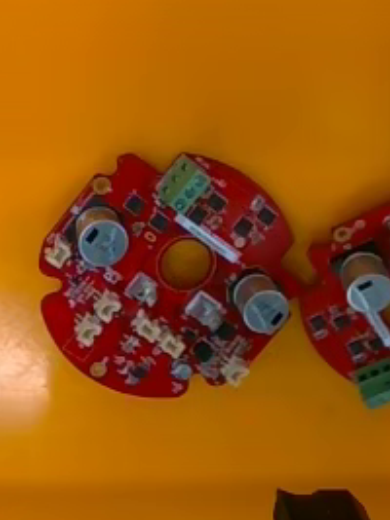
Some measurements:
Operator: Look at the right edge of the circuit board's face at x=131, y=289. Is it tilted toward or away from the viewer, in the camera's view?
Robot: Away
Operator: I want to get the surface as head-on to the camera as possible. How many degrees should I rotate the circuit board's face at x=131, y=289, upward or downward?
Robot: Turn it 24° up
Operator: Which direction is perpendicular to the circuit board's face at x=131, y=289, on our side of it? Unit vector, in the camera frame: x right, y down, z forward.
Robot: (0.22, 0.37, -0.90)
